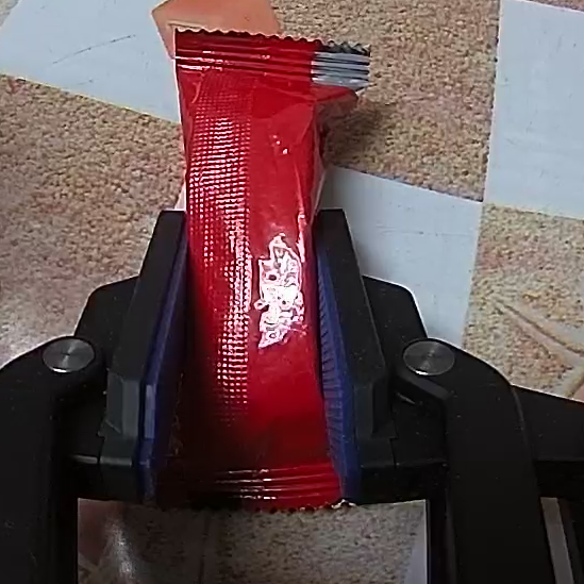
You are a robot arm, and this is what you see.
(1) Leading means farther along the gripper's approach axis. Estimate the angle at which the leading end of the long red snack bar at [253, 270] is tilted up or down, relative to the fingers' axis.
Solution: 43° up
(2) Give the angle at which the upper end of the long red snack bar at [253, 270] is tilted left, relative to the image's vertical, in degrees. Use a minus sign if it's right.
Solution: 0
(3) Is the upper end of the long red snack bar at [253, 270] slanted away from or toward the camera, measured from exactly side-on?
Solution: away
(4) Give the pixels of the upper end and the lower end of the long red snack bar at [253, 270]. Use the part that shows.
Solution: [254, 31] and [253, 507]
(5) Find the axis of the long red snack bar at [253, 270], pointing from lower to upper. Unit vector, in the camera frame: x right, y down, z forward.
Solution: x=-0.02, y=-0.98, z=0.22
